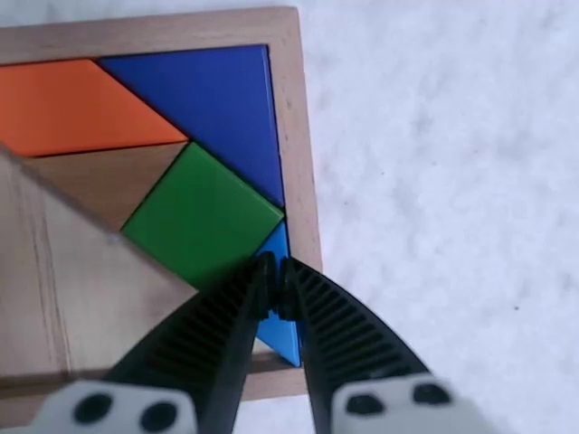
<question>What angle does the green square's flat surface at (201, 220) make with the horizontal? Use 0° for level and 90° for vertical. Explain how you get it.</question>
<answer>Normal (right, down, forward): [0.04, 0.14, -0.99]
Up: [0.05, 0.09, -1.00]
Result: 3°</answer>
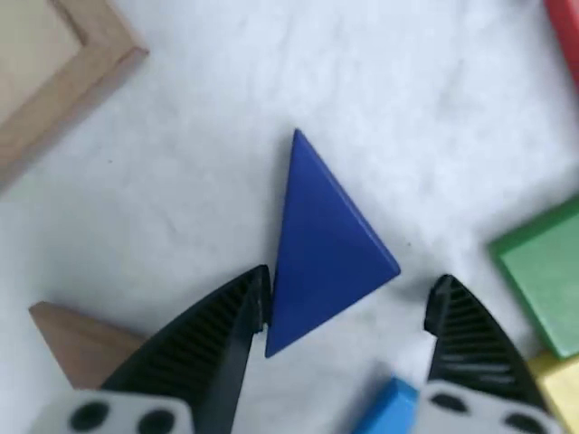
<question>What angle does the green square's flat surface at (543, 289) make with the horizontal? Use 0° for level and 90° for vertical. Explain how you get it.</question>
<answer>Normal (right, down, forward): [-0.08, 0.19, -0.98]
Up: [-0.15, 0.24, -0.96]
Result: 5°</answer>
